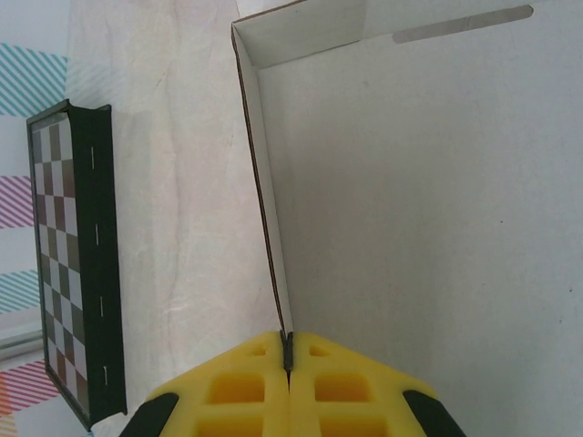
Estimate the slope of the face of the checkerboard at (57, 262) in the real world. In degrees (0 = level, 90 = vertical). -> 0 degrees
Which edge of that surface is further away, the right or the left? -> left
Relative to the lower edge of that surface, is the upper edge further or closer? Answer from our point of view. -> closer
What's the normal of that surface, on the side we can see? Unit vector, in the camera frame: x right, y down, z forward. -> [-0.68, 0.07, -0.73]
